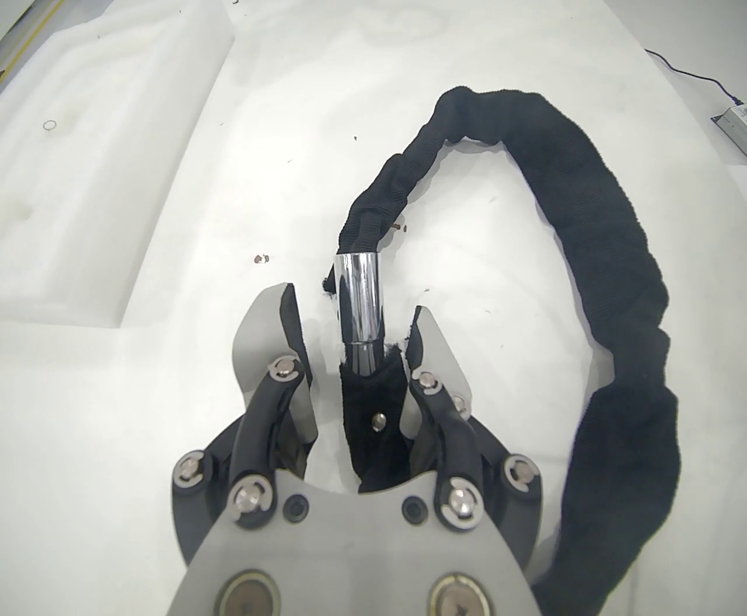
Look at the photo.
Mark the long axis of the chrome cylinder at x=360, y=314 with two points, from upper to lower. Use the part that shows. x=354, y=252 and x=367, y=375
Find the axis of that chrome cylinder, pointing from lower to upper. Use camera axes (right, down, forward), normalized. [-0.10, -0.99, -0.01]
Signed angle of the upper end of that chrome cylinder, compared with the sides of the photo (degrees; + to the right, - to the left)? -6
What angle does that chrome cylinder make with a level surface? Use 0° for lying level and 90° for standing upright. 21 degrees
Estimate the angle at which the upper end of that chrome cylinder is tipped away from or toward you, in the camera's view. 2 degrees toward me
